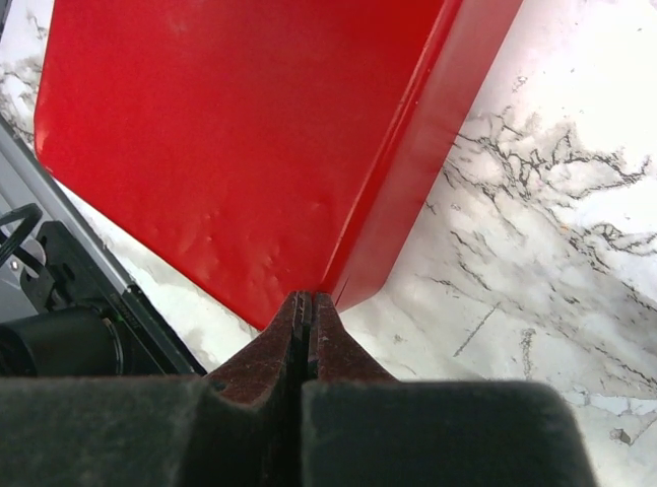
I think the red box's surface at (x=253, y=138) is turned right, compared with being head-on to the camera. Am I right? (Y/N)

N

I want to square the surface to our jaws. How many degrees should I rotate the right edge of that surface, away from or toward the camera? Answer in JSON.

{"turn": "away", "degrees": 27}

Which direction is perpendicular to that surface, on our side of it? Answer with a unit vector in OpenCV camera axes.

(-0.46, 0.14, -0.88)

